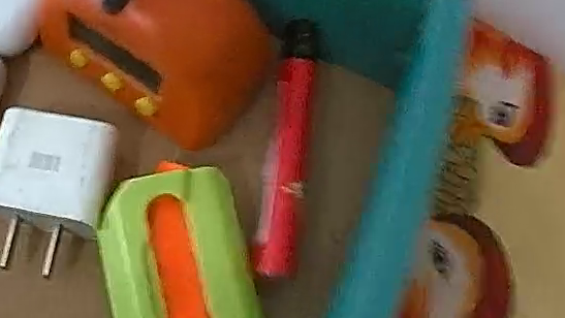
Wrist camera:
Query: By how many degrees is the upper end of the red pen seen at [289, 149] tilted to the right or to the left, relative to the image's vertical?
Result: right by 7°
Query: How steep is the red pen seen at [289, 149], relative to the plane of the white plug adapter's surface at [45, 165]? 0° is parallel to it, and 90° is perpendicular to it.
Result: 1°
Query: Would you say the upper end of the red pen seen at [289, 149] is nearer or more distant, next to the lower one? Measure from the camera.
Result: more distant
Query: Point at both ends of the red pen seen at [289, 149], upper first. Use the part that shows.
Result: [304, 19] and [270, 278]
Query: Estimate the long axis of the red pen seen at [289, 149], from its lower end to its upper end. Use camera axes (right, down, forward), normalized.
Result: x=0.13, y=-0.92, z=0.38
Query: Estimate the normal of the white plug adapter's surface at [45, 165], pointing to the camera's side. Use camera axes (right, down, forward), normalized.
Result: x=0.16, y=-0.38, z=-0.91
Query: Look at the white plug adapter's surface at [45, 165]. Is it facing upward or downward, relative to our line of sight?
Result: up
